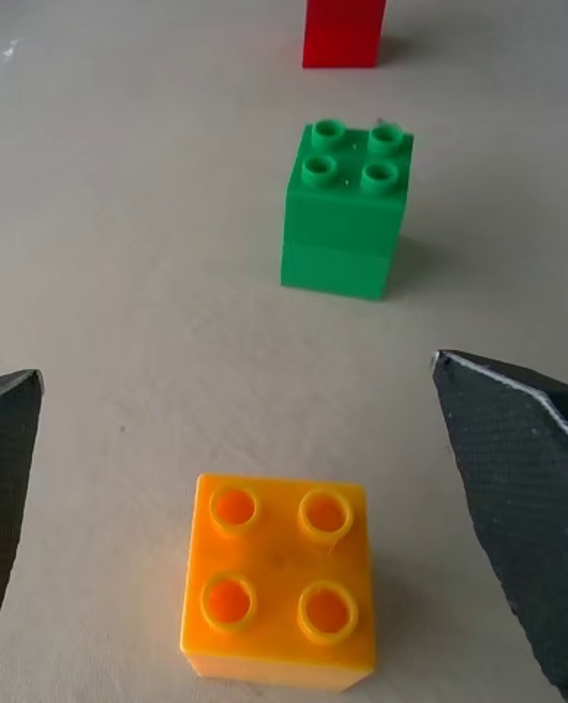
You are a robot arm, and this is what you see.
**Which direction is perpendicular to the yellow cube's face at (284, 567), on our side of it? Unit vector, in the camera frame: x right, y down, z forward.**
[0.00, -0.51, -0.86]

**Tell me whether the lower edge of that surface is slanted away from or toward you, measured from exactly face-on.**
toward

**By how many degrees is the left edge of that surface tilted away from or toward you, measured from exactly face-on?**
0°

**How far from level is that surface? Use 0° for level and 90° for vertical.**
5°

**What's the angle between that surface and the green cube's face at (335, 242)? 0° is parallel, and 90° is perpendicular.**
79°

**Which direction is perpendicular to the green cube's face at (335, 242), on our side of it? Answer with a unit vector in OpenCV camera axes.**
[-0.15, 0.73, -0.66]

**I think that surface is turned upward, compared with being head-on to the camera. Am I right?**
no

